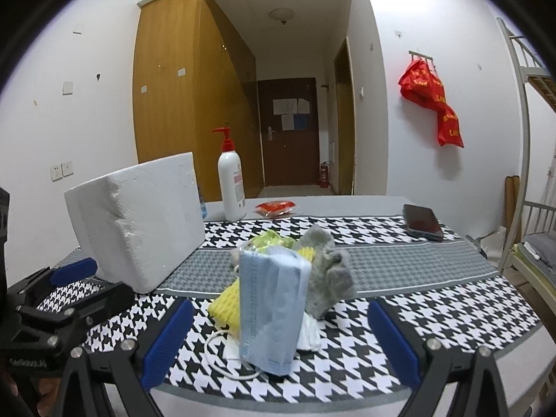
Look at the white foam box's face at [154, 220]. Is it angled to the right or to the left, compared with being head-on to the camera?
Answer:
right
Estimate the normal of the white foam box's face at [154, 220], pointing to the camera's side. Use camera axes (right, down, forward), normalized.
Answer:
[0.97, 0.02, -0.24]
